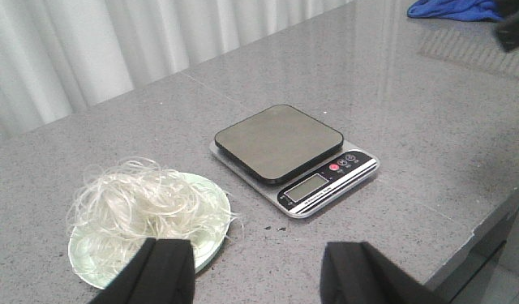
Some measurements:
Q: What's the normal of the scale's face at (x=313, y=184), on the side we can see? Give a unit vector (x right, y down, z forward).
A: (-0.04, -0.76, -0.65)
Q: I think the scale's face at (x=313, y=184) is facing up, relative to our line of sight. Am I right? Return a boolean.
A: True
